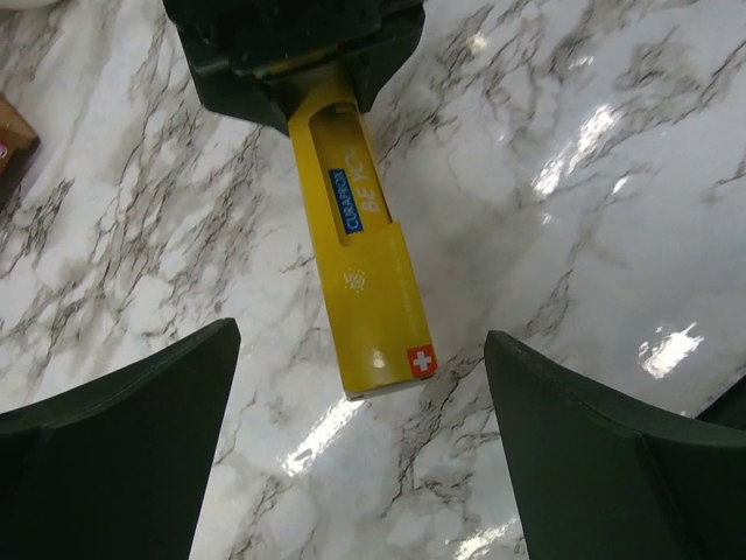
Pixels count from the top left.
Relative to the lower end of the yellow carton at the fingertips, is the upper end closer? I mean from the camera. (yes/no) no
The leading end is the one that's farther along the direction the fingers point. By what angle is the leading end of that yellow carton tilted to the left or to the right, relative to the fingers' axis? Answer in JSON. {"direction": "left", "degrees": 15}
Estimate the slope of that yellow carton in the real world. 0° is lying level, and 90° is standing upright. 13°
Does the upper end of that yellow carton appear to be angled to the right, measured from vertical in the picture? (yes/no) no
